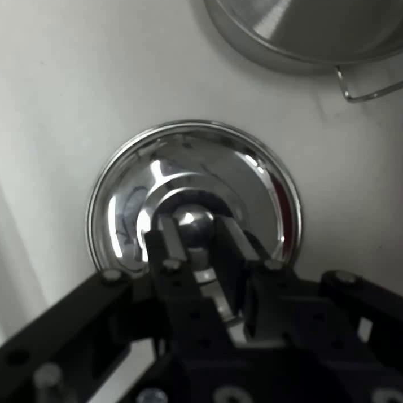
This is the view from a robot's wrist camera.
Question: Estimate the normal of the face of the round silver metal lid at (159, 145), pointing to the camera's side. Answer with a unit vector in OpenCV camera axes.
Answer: [0.07, -0.01, -1.00]

